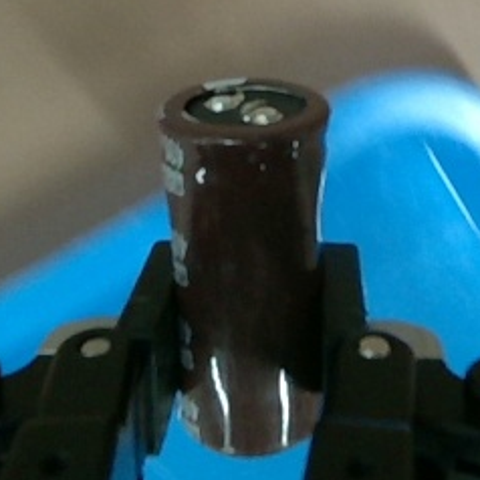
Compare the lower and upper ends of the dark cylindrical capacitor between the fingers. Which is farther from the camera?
the lower end

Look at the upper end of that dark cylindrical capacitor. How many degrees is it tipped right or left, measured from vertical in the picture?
1° left

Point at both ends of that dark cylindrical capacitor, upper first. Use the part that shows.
(241, 79) and (249, 455)

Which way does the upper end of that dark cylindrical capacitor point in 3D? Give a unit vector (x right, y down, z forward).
(-0.03, -0.90, -0.43)

